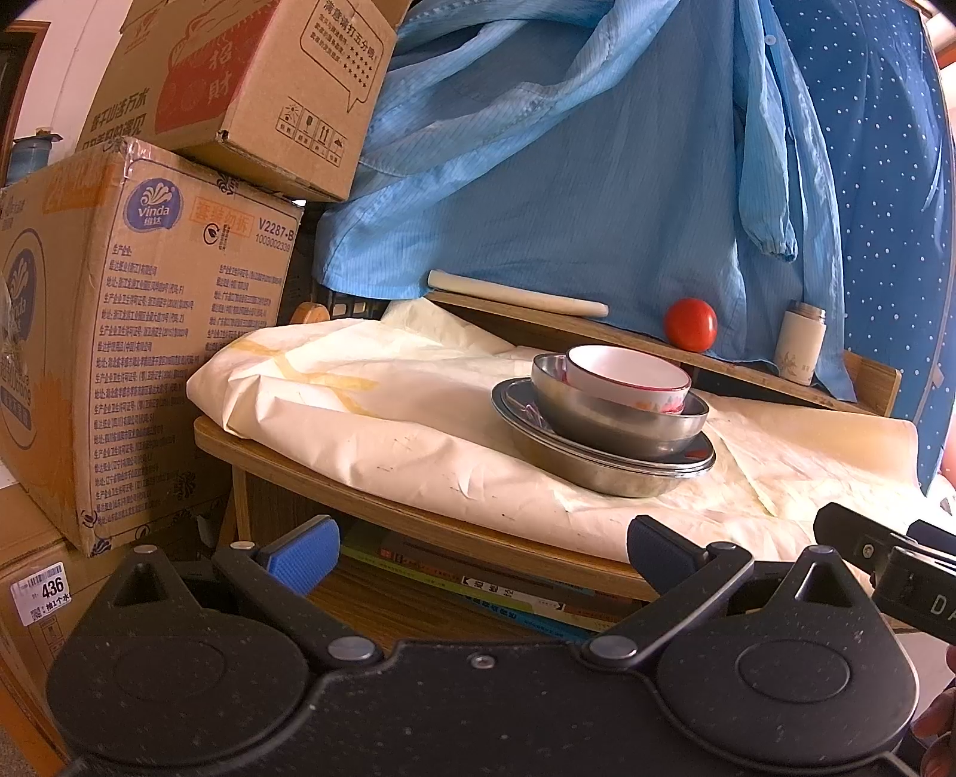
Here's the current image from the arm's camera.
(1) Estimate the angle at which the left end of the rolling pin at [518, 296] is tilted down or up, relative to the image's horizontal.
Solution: 11 deg up
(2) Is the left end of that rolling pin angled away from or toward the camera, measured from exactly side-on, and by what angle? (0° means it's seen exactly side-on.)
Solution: 6 deg toward
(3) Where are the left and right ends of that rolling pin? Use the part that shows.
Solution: [427, 280] and [607, 315]
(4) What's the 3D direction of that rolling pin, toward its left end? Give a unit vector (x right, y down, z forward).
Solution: x=-0.98, y=-0.17, z=-0.05
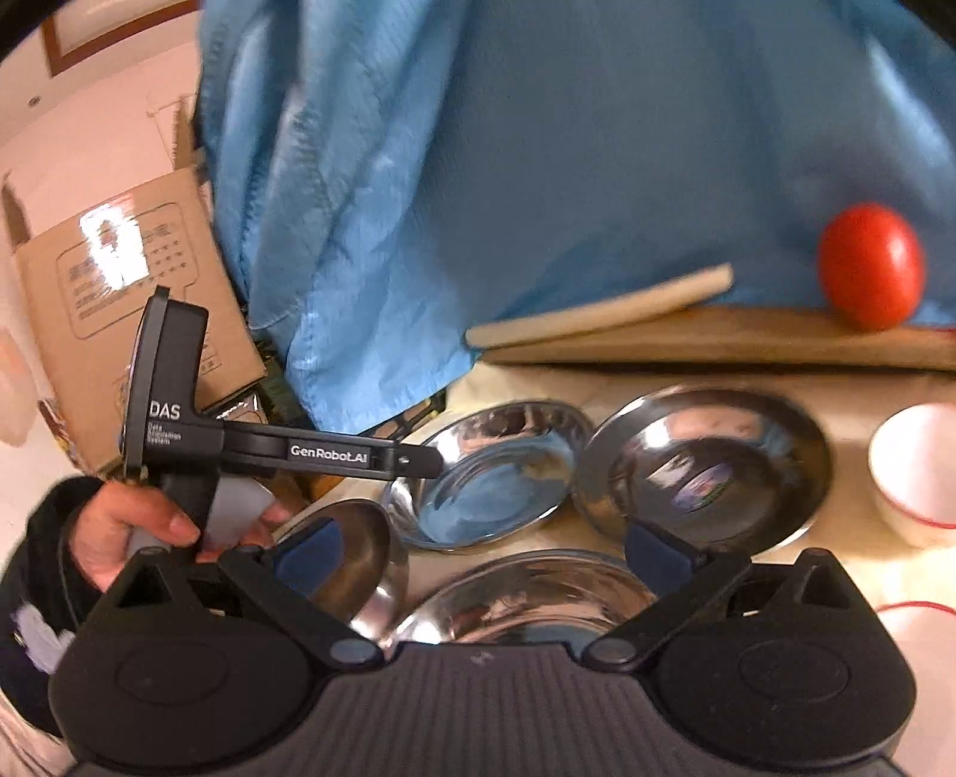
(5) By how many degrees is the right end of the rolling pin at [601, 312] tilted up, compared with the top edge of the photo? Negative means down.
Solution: 14
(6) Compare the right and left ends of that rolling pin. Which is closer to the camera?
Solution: right
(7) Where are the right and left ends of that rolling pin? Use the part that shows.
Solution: [735, 283] and [468, 347]
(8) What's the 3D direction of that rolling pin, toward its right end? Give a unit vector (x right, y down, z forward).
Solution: x=0.80, y=-0.17, z=-0.57
